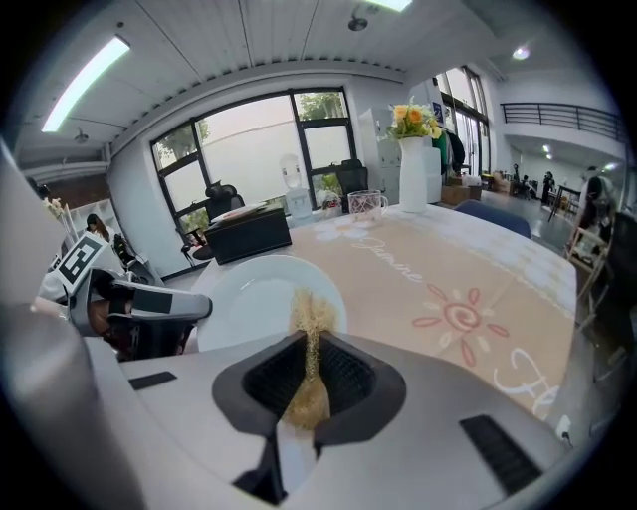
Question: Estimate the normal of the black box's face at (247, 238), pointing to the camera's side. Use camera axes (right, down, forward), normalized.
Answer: [0.26, 0.43, -0.86]

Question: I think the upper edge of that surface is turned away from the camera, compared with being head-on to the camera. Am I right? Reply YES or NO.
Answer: NO

